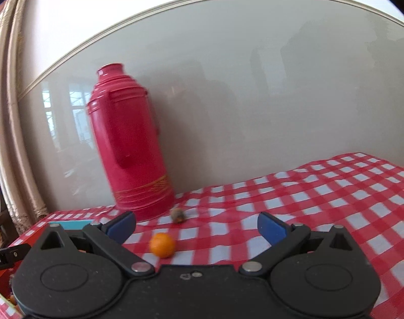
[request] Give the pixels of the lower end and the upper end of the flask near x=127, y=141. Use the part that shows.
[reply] x=154, y=218 and x=109, y=64
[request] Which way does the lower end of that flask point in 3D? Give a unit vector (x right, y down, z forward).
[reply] [0.23, 0.94, 0.25]
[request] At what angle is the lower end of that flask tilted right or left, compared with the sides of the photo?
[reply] Right by 16°.
